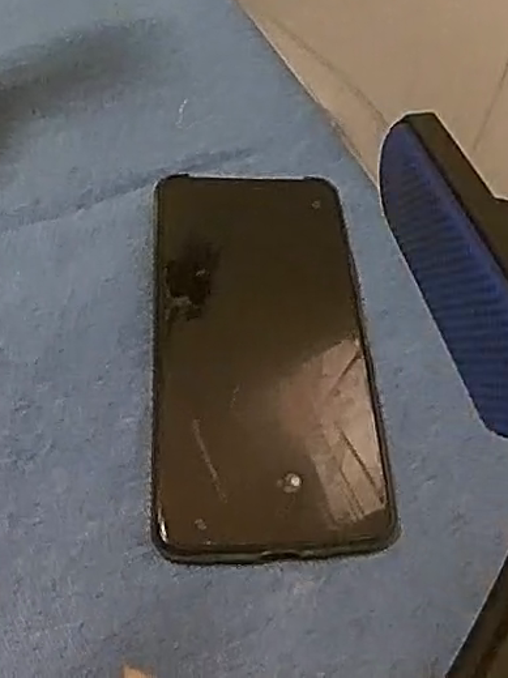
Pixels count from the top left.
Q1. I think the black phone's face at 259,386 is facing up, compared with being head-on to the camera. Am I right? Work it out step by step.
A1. Normal (right, down, forward): (0.16, -0.50, -0.85)
Result: Yes

